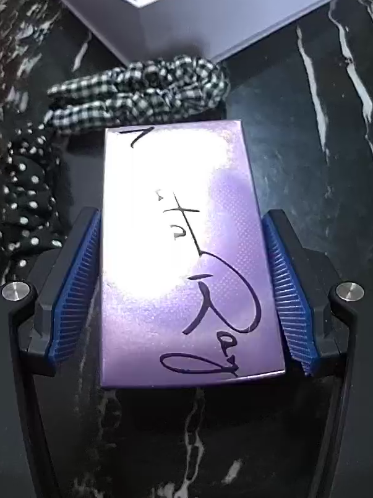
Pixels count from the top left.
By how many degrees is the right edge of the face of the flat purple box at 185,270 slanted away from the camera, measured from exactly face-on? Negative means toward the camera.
0
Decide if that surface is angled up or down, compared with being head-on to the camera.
up
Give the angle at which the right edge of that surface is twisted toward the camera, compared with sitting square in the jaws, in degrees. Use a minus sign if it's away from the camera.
1
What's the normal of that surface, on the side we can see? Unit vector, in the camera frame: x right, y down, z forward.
x=0.00, y=-0.34, z=-0.94
